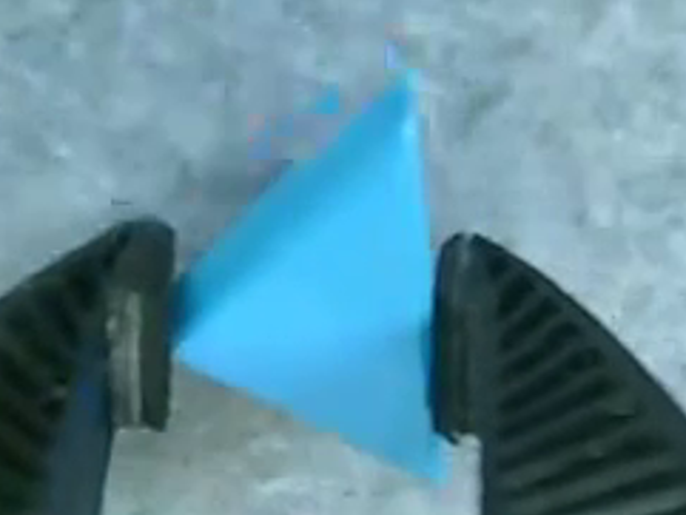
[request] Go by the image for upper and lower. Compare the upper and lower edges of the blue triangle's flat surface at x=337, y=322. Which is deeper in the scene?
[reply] the lower edge
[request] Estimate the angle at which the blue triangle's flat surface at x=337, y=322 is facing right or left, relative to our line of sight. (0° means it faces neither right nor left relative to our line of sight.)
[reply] right by 5 deg
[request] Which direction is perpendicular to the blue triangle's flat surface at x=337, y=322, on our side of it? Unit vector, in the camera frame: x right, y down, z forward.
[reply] [0.08, 0.38, -0.92]
